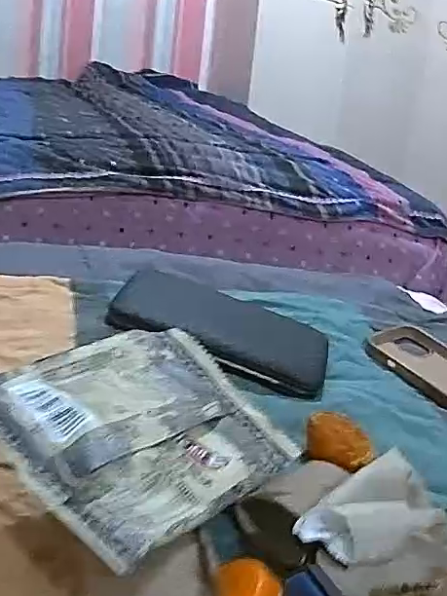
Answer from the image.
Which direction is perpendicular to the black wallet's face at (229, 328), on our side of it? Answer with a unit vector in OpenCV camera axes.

x=0.27, y=-0.83, z=-0.49

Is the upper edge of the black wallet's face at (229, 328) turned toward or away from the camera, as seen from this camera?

away from the camera

